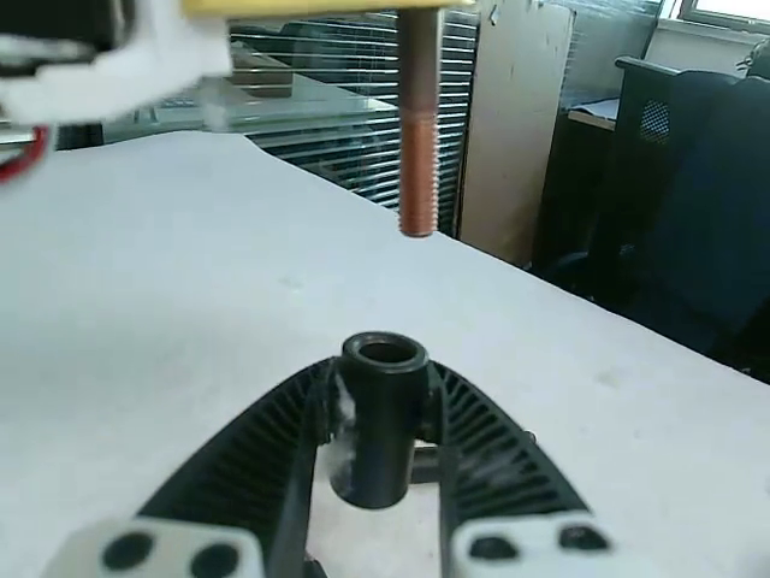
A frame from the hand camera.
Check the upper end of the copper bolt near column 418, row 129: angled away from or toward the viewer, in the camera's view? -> toward
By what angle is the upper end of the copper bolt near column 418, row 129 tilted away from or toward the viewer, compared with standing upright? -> 4 degrees away
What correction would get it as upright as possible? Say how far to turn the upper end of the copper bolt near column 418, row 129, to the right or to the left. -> turn it 9 degrees right
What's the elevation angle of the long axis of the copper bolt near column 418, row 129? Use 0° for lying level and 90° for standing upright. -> 80 degrees
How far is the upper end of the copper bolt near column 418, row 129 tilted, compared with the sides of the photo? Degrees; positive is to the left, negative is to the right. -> -1
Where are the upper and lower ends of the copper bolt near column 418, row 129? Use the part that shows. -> column 420, row 8 and column 416, row 236
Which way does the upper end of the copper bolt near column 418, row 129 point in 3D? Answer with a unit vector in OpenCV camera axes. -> x=-0.01, y=-0.91, z=-0.42
